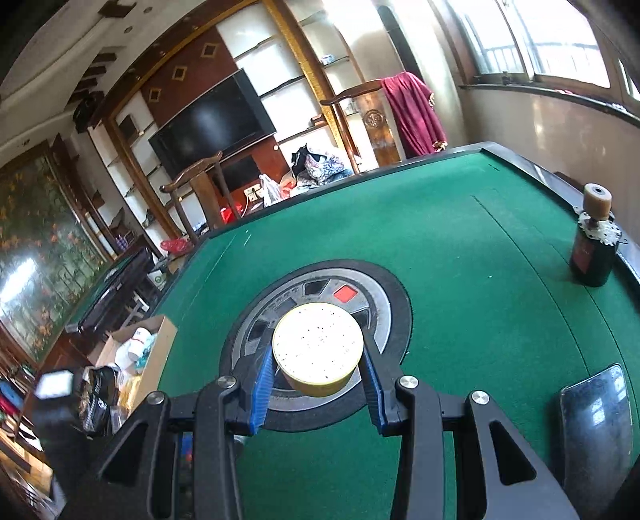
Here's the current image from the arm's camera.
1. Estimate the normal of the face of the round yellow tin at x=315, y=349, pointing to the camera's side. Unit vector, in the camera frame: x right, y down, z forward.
x=0.02, y=-0.73, z=-0.69
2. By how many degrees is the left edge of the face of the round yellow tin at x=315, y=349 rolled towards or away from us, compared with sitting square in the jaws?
0°
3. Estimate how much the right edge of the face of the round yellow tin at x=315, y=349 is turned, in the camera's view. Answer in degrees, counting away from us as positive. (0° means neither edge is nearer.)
0
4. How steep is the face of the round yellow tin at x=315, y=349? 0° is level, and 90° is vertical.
25°
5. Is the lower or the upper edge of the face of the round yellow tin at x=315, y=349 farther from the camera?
upper
